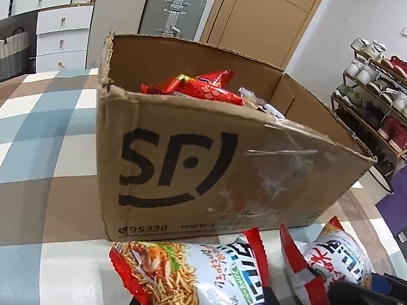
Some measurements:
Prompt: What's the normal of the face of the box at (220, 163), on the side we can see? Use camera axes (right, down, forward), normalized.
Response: (0.25, 0.64, -0.73)

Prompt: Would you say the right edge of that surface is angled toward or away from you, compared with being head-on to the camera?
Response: away

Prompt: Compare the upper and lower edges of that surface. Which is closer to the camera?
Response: upper

